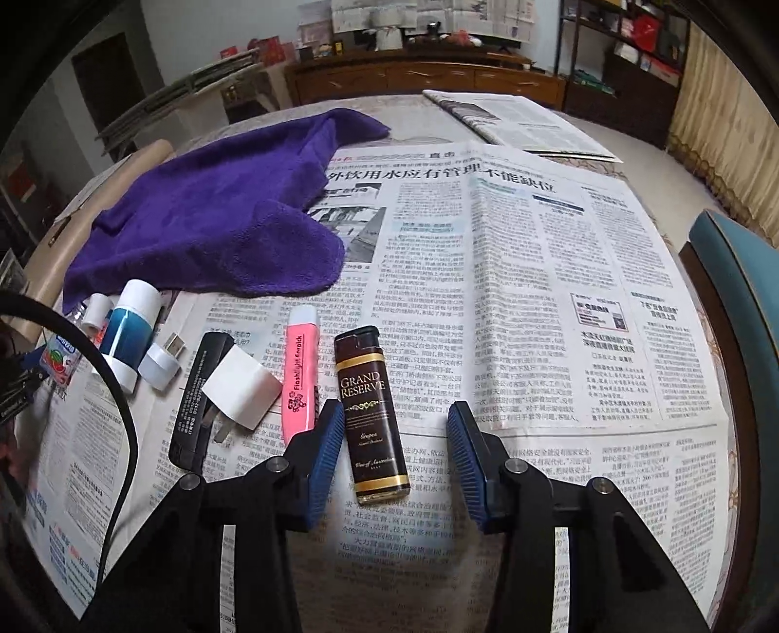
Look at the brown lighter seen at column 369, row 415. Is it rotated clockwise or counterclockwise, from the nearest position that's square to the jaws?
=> counterclockwise
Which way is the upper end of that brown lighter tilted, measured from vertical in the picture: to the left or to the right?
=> to the left
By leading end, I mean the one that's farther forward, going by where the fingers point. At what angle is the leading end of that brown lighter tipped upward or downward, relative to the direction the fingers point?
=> 45° upward
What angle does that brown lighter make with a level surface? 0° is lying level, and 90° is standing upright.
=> 1°
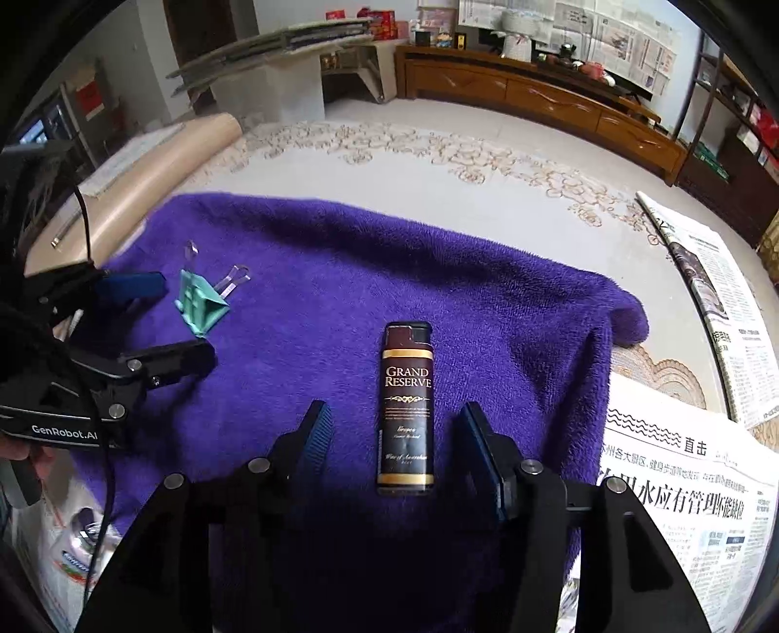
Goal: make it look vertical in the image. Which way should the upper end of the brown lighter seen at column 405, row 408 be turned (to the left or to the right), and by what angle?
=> 0°
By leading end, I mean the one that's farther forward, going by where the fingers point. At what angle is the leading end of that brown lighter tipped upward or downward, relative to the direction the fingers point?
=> 45° upward
